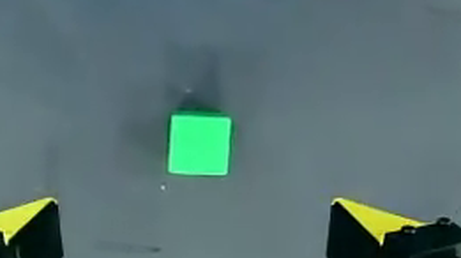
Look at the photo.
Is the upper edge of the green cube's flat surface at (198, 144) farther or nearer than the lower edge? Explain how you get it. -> Normal (right, down, forward): [0.11, 0.12, -0.99]
Result: nearer
